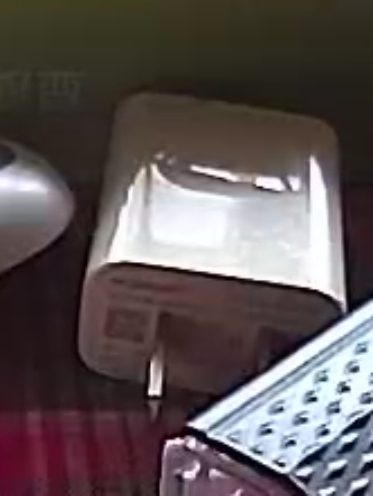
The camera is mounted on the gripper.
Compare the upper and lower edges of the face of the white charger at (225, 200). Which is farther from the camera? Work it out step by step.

Normal (right, down, forward): [0.13, -0.77, -0.63]
Result: upper

